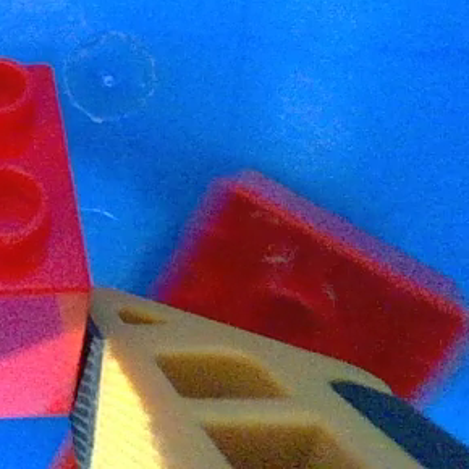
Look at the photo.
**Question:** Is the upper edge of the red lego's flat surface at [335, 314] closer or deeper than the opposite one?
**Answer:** closer

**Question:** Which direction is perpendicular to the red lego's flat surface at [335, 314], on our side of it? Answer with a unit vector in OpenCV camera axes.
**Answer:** [-0.08, 0.23, -0.97]

